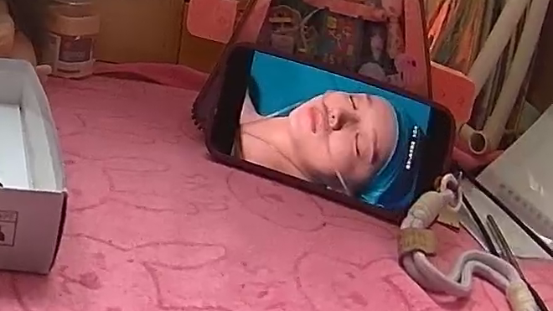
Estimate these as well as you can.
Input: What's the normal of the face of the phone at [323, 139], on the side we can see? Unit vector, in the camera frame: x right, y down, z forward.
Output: (0.00, -0.19, -0.98)
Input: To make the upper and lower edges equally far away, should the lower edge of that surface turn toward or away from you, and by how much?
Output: turn it 13 degrees away from me
